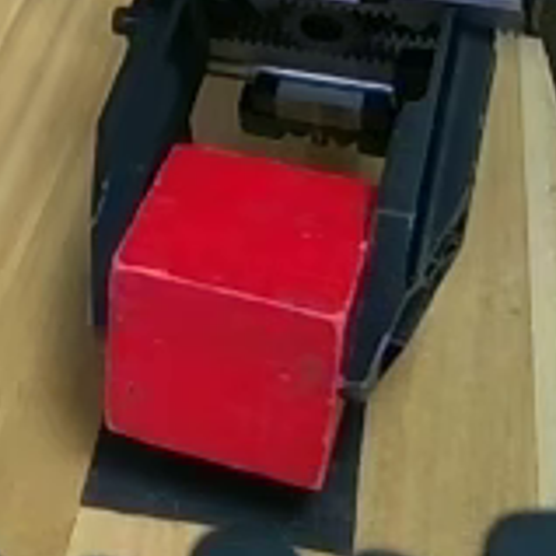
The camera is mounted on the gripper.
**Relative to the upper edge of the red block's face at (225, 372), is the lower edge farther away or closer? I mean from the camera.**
farther away

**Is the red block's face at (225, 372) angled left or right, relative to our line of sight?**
left

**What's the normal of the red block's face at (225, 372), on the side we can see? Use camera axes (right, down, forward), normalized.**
[-0.23, 0.62, -0.75]

